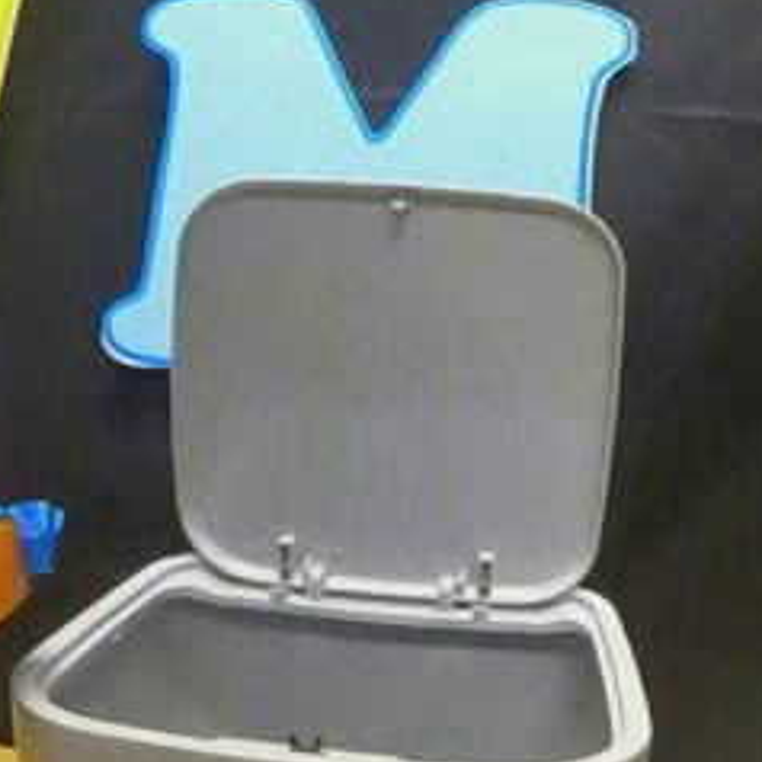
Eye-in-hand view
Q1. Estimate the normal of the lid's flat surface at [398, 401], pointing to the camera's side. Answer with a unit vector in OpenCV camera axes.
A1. (-0.12, 0.30, -0.95)

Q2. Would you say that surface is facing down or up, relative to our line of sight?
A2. Down.

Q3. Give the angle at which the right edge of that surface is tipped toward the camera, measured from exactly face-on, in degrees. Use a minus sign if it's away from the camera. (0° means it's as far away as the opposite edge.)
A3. 6

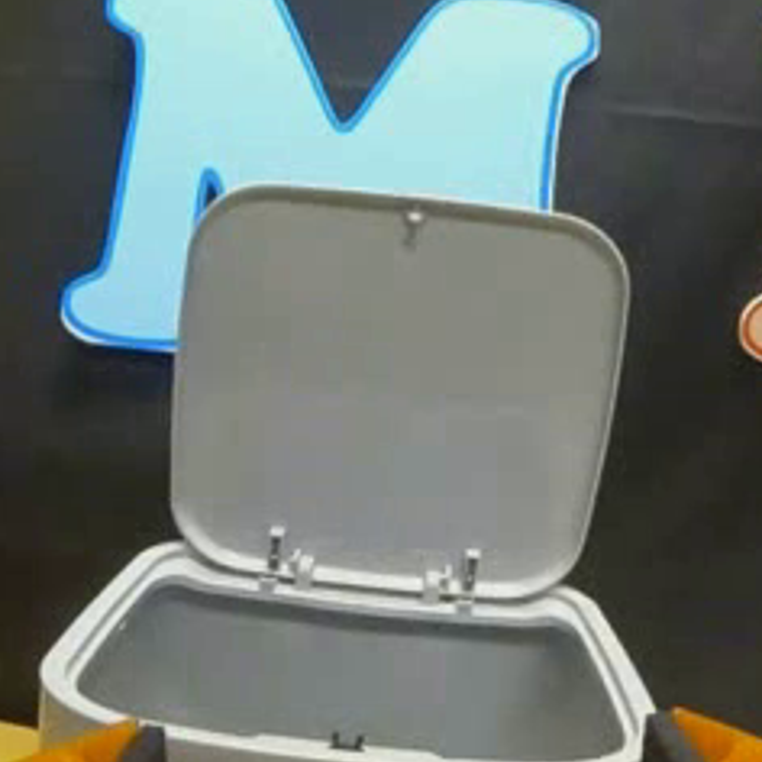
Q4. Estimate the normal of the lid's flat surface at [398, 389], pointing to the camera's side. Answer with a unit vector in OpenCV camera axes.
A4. (-0.03, 0.34, -0.94)

